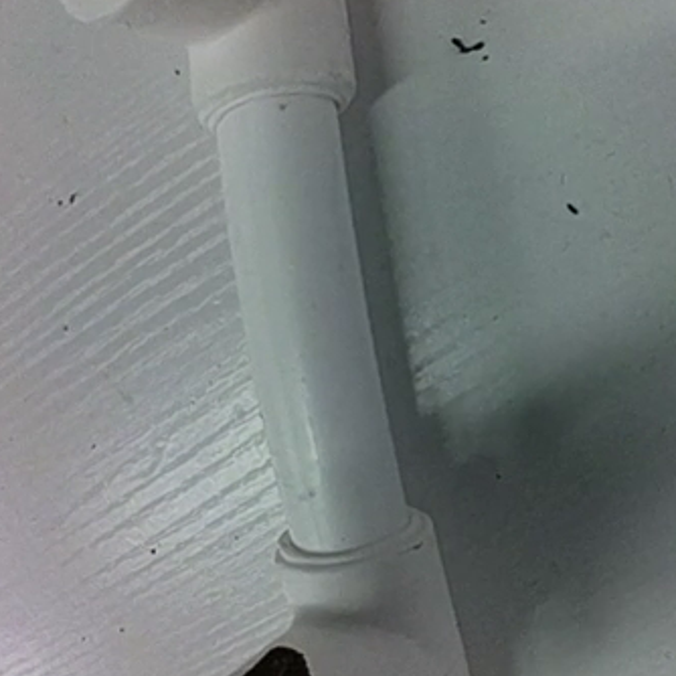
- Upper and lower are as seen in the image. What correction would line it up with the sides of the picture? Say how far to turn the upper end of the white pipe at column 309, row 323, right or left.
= Turn it 10 degrees right
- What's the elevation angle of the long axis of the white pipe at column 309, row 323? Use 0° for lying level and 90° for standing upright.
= 1 degree
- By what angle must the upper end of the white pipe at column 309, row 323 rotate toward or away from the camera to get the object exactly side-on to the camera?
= 0 degrees
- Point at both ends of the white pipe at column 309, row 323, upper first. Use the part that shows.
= column 277, row 96 and column 358, row 547
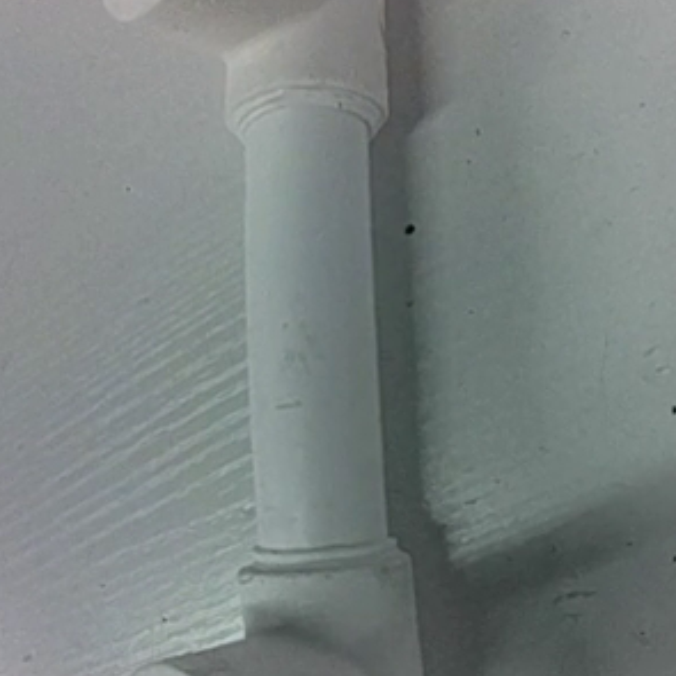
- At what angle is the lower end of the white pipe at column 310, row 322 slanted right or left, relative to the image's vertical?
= 3 degrees right
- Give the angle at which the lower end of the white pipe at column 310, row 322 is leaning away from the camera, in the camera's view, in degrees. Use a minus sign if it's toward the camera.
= -13
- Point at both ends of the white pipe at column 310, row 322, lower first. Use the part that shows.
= column 326, row 550 and column 303, row 95
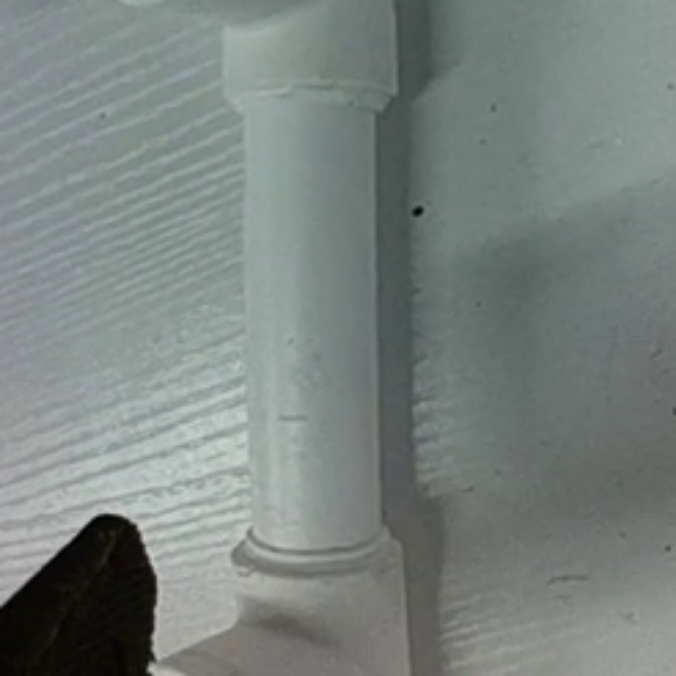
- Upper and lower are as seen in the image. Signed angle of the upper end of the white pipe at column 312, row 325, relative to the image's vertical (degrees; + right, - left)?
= 0
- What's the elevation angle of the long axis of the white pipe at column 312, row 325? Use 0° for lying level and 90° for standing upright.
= 2 degrees
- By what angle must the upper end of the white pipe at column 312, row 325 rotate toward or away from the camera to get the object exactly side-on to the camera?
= Turn it 5 degrees away from the camera
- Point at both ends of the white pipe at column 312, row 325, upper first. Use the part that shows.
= column 314, row 97 and column 317, row 553
